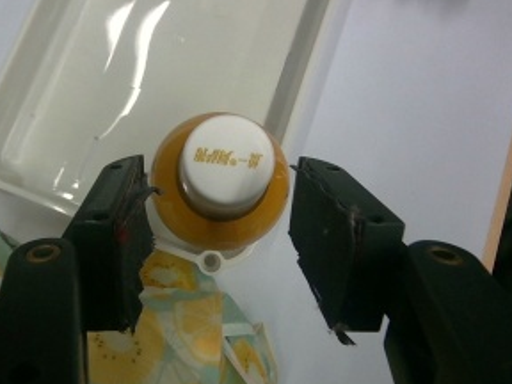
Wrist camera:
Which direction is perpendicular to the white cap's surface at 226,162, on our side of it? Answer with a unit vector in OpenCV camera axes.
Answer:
[0.19, -0.07, -0.98]
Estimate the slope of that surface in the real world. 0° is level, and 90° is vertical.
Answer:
4 degrees
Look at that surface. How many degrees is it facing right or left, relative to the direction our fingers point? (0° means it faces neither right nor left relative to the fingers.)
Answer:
0 degrees
